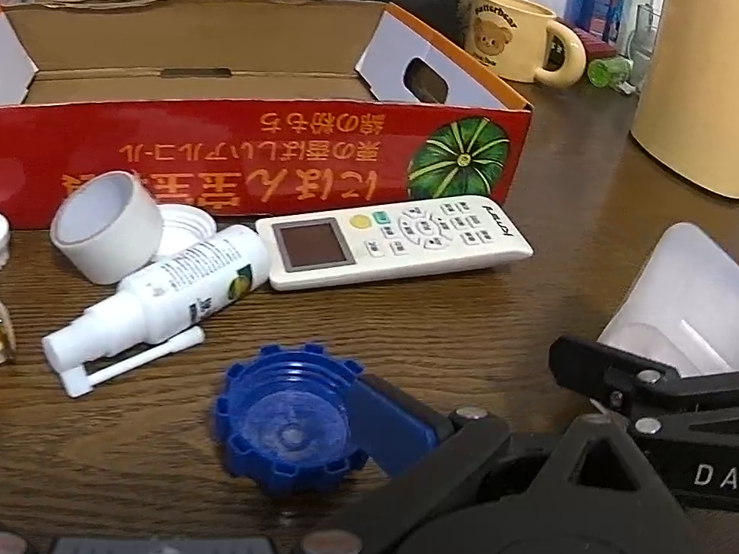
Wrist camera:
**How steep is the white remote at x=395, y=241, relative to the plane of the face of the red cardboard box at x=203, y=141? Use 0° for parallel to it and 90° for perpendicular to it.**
2 deg

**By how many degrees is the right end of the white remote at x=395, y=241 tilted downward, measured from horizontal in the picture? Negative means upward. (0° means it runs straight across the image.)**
-8

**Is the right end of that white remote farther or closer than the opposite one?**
farther

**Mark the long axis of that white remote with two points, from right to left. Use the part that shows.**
x=529, y=222 and x=260, y=259

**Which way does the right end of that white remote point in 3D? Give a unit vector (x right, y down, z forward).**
x=0.94, y=-0.13, z=0.30

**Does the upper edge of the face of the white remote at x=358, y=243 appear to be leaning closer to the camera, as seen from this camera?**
no

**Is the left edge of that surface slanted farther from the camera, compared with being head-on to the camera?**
no

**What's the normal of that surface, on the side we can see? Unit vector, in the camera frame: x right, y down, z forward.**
x=0.11, y=-0.73, z=-0.67

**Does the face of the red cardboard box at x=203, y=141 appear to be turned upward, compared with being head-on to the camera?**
no

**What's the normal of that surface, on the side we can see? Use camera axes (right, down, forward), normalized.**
x=0.27, y=0.68, z=-0.68

